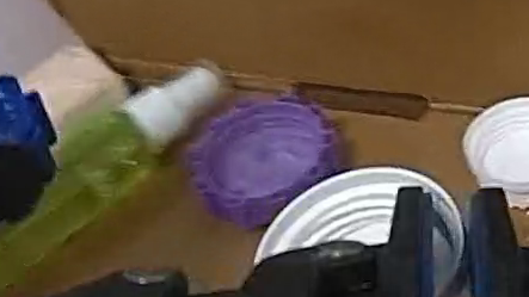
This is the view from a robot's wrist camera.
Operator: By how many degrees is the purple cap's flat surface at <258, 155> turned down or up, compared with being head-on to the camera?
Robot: up by 40°
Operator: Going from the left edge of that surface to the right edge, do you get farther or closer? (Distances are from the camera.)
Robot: closer
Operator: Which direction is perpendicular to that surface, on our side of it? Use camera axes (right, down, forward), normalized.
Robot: (-0.32, -0.62, -0.72)
